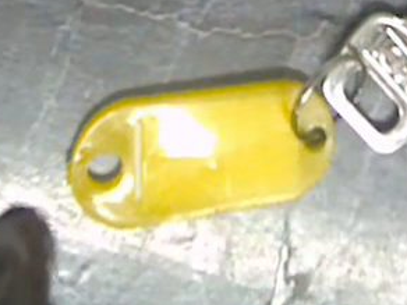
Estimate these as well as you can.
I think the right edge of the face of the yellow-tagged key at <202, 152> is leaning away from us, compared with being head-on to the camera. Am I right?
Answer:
yes
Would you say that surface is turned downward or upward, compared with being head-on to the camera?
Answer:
down
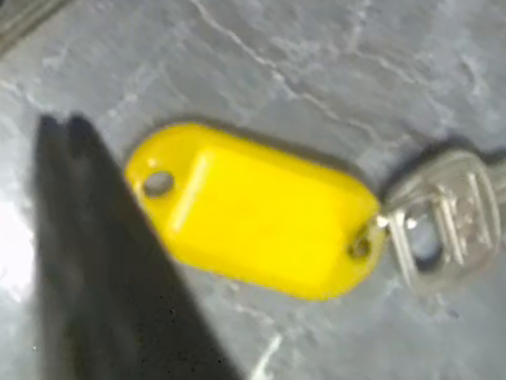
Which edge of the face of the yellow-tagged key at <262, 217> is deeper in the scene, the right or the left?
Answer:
right
